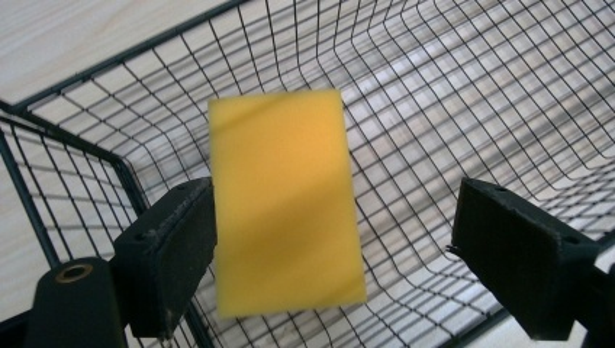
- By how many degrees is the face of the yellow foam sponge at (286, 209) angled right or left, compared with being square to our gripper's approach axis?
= 1° right.
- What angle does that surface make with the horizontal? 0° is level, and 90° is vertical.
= 0°.
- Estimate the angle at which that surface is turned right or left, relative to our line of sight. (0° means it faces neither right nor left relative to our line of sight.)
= 3° left.
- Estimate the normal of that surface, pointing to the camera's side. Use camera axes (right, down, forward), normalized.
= (0.01, -0.20, -0.98)
